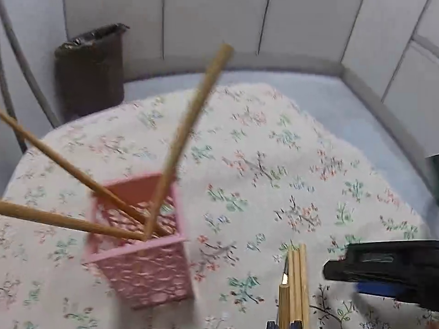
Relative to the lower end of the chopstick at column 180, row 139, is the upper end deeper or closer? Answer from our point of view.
Closer

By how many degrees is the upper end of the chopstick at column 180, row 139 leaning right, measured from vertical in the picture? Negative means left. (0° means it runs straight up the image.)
23

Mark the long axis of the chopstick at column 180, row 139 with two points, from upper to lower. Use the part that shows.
column 228, row 44 and column 145, row 240

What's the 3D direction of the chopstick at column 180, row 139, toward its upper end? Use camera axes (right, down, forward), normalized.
(0.39, -0.90, -0.18)

